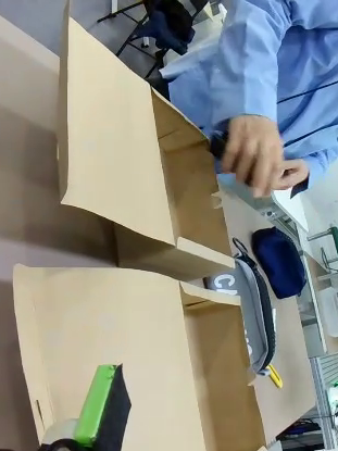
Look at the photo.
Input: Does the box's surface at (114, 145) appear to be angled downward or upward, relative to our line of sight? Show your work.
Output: Normal (right, down, forward): (0.87, -0.29, -0.39)
Result: Up.
